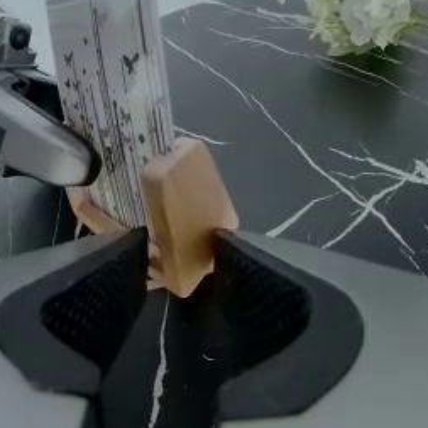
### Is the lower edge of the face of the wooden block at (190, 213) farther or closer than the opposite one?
Farther.

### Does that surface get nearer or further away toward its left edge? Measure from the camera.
Nearer.

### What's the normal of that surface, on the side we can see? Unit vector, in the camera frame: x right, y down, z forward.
[0.66, 0.34, -0.67]

